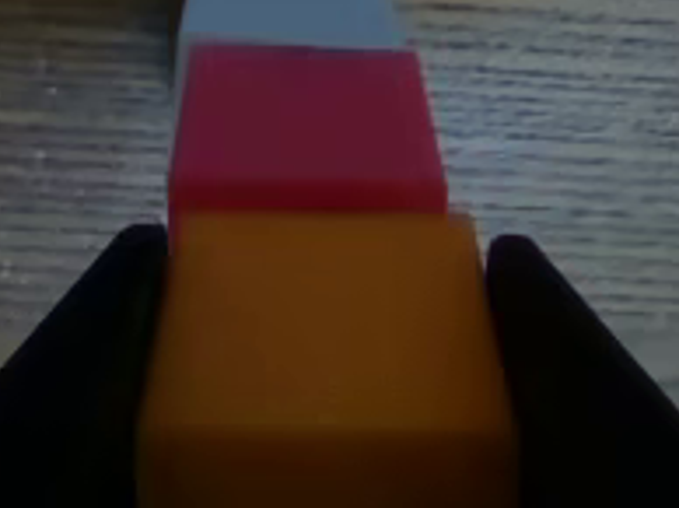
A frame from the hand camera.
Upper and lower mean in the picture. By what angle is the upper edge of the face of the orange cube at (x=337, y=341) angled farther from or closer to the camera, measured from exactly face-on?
44° farther
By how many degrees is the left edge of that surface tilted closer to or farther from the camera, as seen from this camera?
1° closer
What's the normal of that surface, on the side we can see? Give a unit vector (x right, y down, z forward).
(0.01, -0.74, -0.67)
